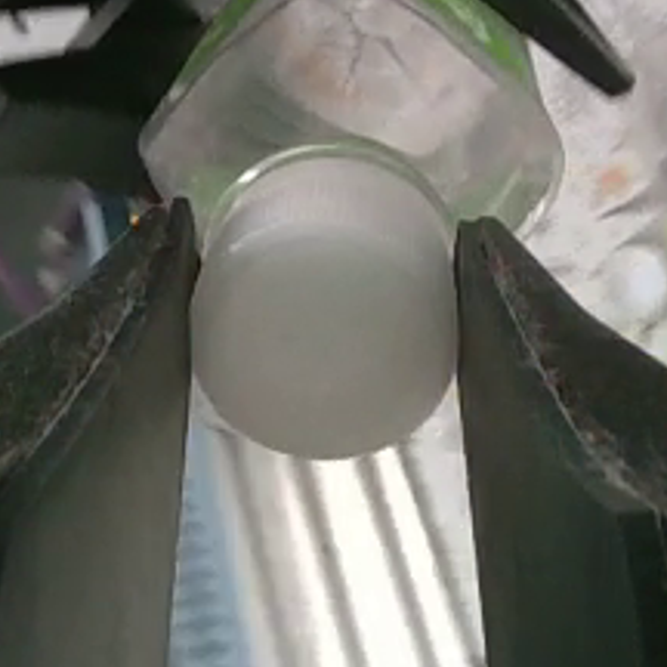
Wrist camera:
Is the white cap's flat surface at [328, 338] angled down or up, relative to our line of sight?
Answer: down
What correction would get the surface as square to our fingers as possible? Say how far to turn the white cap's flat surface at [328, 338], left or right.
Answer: turn it 2° left
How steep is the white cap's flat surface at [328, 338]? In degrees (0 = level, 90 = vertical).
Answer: 51°
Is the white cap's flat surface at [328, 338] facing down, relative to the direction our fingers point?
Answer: nope
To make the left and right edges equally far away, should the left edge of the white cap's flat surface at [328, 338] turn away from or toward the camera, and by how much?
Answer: turn it 1° away from the camera
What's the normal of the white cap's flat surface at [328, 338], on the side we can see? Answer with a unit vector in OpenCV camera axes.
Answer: x=0.02, y=0.43, z=-0.90
